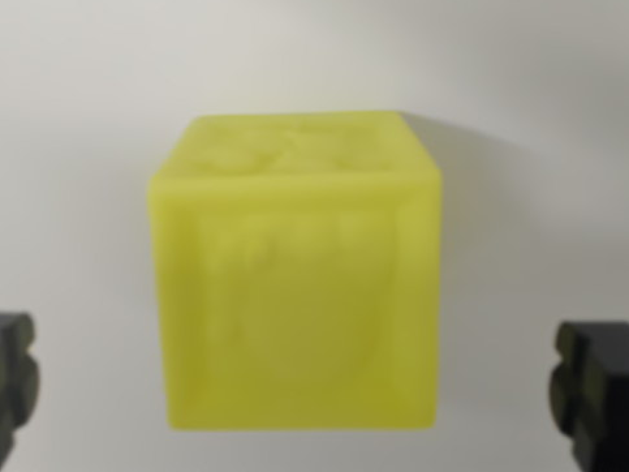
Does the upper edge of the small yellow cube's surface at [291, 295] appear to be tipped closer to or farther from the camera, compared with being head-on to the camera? Closer.
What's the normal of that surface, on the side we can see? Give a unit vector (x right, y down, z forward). [0.01, 0.38, -0.93]
